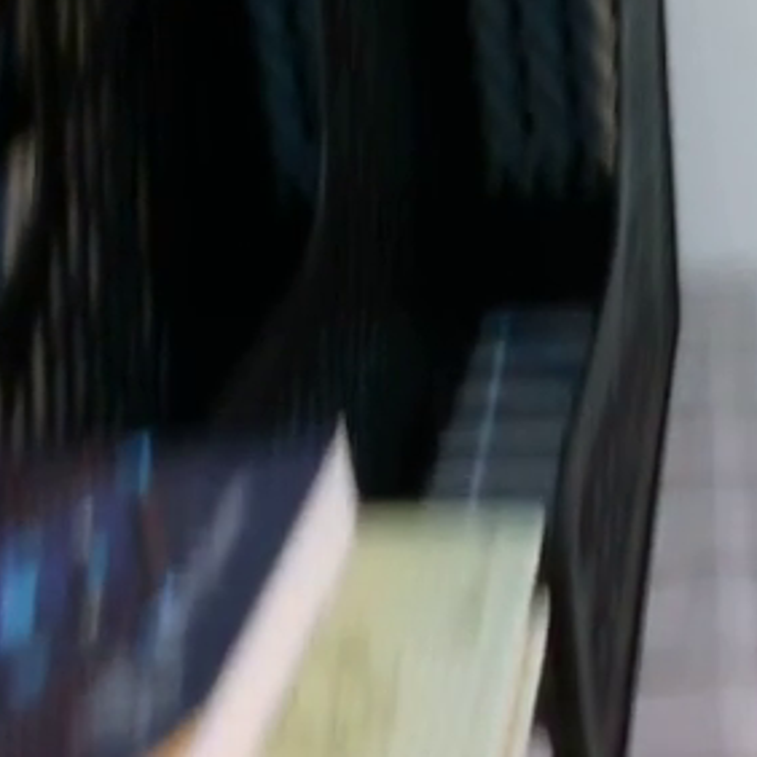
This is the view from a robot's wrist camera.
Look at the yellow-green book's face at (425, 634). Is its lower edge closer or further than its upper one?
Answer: Closer.
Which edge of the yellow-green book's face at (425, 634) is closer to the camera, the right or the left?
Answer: The right edge.
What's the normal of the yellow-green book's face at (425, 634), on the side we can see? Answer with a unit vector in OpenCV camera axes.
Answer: (-0.13, -0.82, -0.55)
